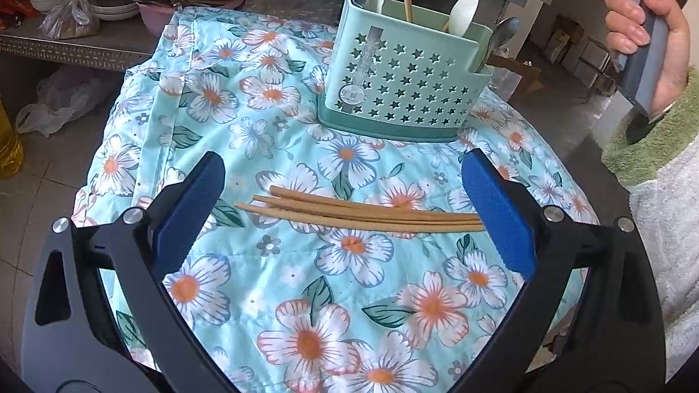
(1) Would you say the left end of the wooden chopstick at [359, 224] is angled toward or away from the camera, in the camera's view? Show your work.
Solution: Ends: left [234, 204]; right [484, 227]
Axis, right to left (right, down, forward): (-0.95, -0.13, -0.28)
Result: toward
